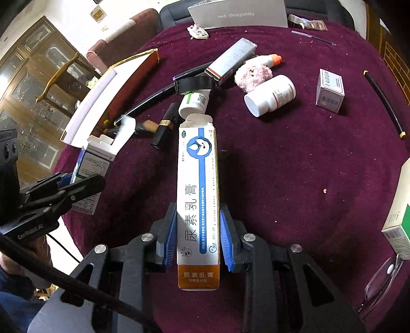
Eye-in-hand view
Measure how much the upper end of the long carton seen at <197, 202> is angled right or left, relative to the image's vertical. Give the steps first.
Ends: upper <197, 113>; lower <197, 291>
Result: 0 degrees.
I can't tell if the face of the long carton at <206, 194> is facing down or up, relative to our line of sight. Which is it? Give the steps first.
Normal (right, down, forward): [0.03, -0.36, -0.93]
Result: Up.
